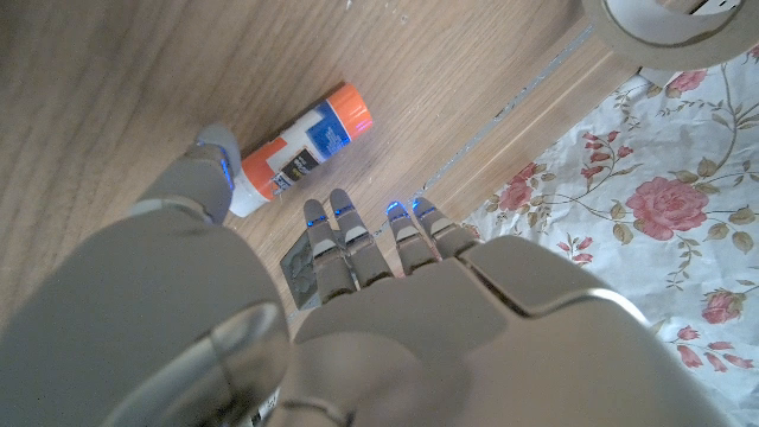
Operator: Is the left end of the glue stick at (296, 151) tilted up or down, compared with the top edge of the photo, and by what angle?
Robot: Down by 39 degrees.
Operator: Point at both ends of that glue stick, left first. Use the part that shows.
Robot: (227, 207) and (362, 99)
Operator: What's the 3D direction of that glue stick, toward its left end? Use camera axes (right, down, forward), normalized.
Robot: x=-0.81, y=0.59, z=-0.02
